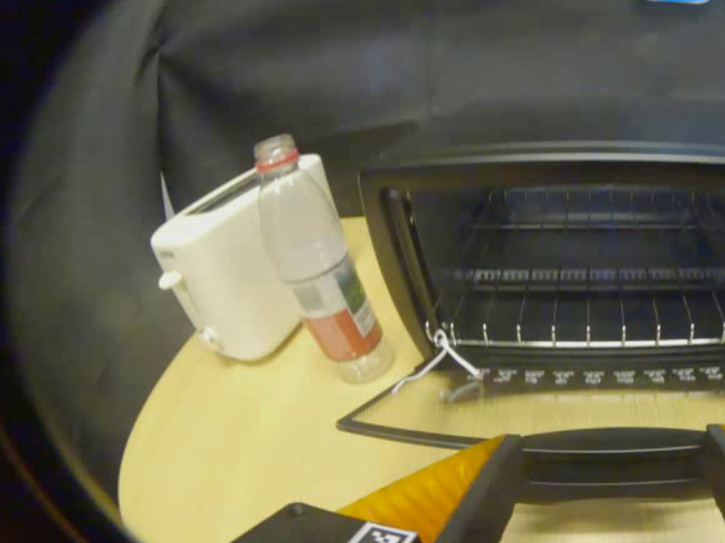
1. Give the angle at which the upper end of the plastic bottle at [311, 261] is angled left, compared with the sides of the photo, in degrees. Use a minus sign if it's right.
23
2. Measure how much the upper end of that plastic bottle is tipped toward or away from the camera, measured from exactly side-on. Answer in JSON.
{"direction": "toward", "degrees": 24}
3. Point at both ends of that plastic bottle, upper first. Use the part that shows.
[271, 137] and [375, 378]
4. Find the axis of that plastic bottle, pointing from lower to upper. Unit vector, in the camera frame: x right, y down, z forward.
[-0.33, -0.84, -0.43]
